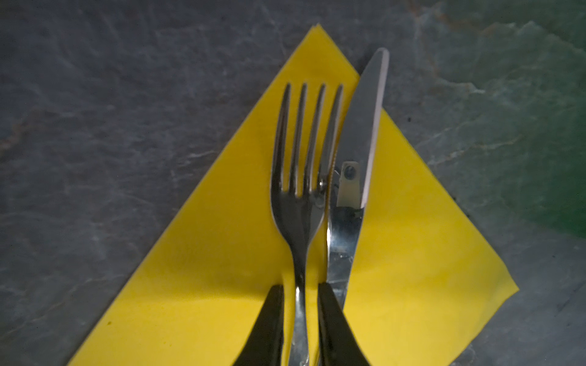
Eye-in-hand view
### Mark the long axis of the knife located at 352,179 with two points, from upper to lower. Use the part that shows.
374,48 and 331,303

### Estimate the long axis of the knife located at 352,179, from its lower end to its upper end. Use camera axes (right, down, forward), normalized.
[0.07, -0.93, -0.36]

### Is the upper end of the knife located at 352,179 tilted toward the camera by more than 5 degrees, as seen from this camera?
Yes

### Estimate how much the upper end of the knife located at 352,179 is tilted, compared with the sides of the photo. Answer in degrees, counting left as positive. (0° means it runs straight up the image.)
-9

